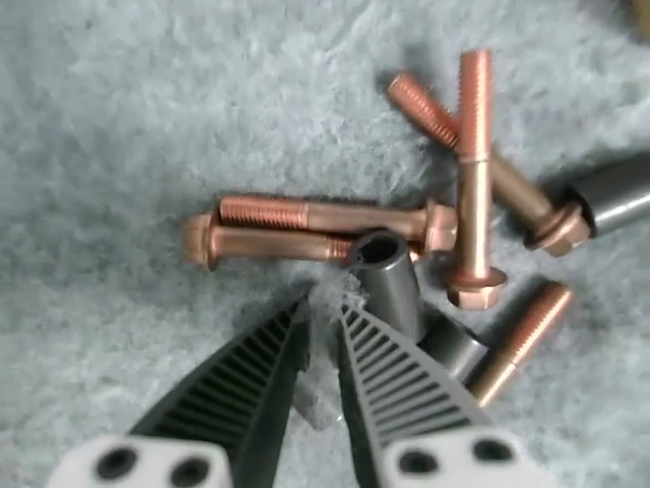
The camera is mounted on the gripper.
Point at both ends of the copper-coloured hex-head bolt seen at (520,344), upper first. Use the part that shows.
(566,286) and (475,400)
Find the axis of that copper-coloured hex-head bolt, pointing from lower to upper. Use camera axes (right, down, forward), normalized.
(0.57, -0.81, -0.13)
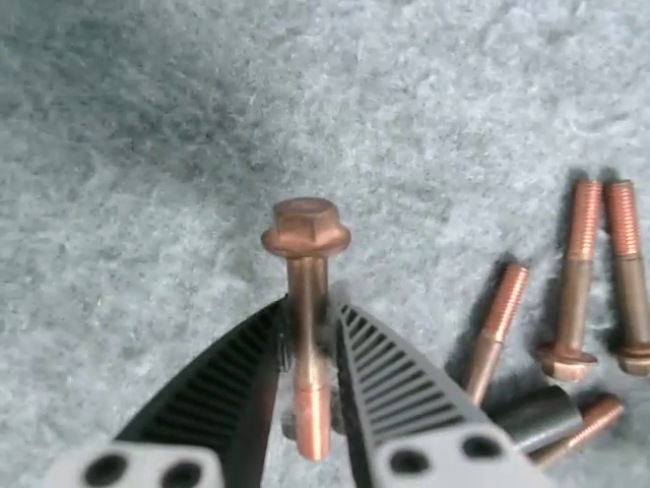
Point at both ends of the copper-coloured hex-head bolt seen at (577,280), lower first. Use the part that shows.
(563,381) and (590,179)
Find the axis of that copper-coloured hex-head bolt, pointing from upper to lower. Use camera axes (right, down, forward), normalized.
(-0.10, 0.99, 0.04)
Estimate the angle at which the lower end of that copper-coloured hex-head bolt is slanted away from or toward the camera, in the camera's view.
Away by 3 degrees.
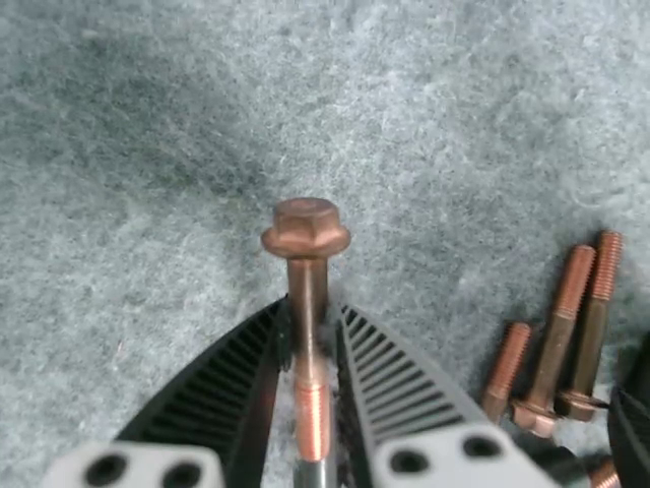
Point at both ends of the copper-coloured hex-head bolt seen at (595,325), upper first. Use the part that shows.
(613,231) and (575,419)
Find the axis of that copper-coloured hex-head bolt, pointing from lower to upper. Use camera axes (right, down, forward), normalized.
(0.27, -0.95, 0.13)
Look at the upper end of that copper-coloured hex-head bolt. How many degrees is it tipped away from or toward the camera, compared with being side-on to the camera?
Away by 6 degrees.
